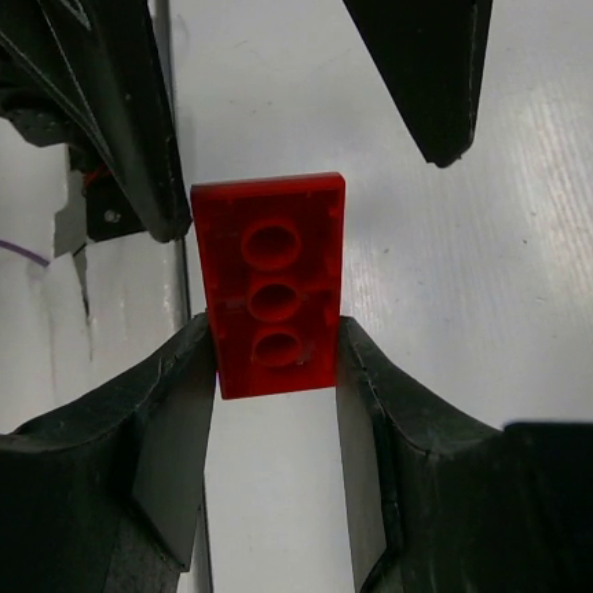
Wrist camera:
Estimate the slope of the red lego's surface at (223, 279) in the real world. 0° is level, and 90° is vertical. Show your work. Normal (right, down, forward): x=0.14, y=0.64, z=-0.76
Up: x=-0.39, y=-0.12, z=-0.91
Result: 56°
